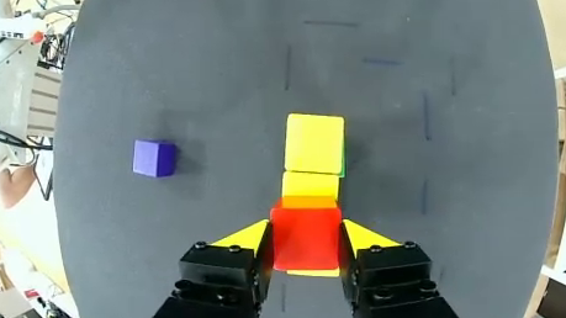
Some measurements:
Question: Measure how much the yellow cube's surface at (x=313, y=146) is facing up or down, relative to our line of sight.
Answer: up by 2°

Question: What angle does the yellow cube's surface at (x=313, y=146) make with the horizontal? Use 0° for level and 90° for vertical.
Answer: 2°

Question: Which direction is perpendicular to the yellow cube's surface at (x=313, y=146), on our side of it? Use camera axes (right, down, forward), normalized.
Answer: (-0.12, 0.01, -0.99)

